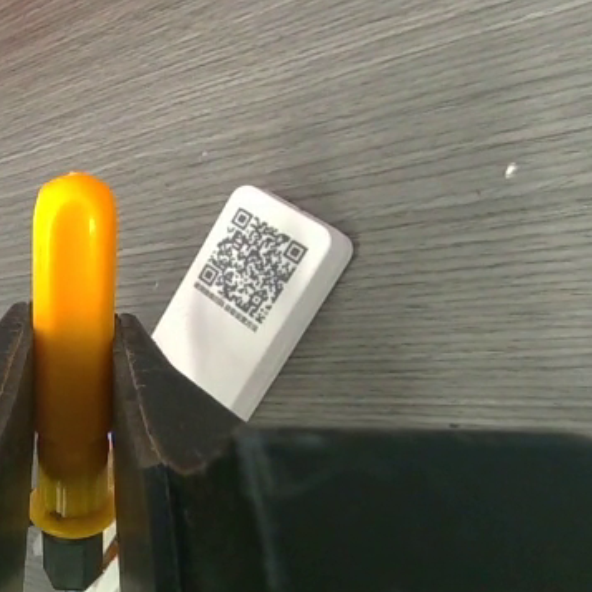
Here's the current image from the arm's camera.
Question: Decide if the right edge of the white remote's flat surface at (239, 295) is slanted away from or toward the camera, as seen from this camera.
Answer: Toward the camera.

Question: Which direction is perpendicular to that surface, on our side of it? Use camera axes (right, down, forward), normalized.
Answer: (-0.38, -0.07, -0.92)

